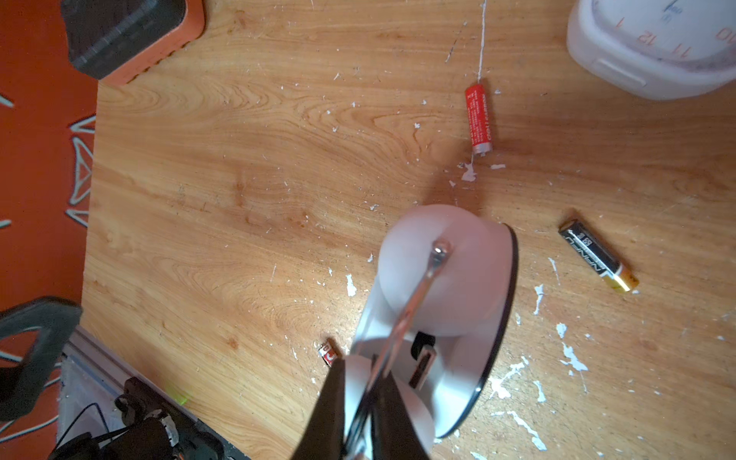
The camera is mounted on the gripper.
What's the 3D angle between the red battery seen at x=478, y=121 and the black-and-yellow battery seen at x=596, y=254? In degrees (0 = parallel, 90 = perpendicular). 34°
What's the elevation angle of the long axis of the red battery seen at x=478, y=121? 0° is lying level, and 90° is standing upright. 1°
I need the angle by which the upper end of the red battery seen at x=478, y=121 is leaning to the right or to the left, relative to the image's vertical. to the left by 7°
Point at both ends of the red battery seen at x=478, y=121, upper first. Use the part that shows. x=474, y=85 and x=482, y=154
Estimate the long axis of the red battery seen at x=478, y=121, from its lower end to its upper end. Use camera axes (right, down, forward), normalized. [-0.11, -0.99, 0.01]
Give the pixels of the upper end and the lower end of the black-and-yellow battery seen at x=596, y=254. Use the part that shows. x=565, y=223 and x=631, y=290
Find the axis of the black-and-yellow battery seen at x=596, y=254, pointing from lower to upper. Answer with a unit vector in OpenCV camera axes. [-0.61, -0.76, 0.20]
